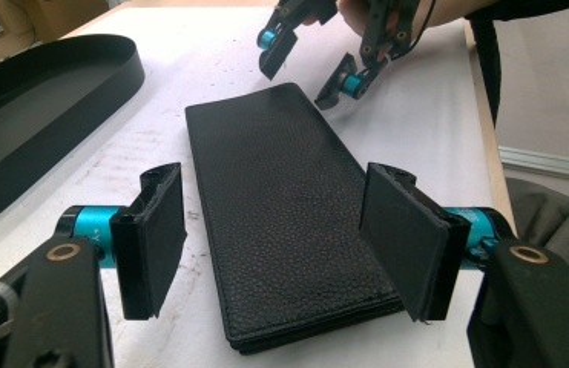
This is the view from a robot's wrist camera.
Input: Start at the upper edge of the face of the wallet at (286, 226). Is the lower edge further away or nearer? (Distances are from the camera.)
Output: nearer
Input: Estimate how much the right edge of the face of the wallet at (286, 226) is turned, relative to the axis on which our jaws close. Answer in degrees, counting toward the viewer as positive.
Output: 7
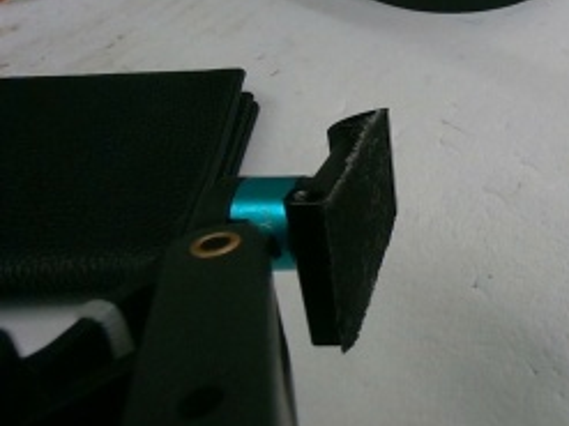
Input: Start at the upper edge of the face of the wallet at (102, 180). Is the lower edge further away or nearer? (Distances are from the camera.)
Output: nearer
